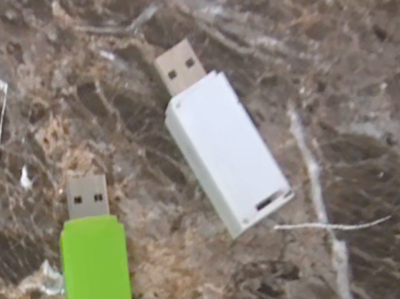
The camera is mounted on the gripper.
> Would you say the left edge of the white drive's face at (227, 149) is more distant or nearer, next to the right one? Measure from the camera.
Nearer.
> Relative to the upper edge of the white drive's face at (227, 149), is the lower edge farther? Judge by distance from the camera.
No.
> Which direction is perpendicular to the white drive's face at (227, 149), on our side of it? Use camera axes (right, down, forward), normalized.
x=0.29, y=-0.46, z=-0.84
